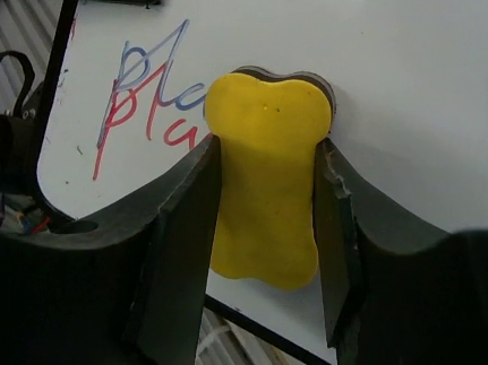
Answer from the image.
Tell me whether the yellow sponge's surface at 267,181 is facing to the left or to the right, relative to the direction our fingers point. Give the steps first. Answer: Normal (right, down, forward): [-0.21, 0.44, -0.87]
Fingers: [0.06, -0.88, 0.48]
Result: left
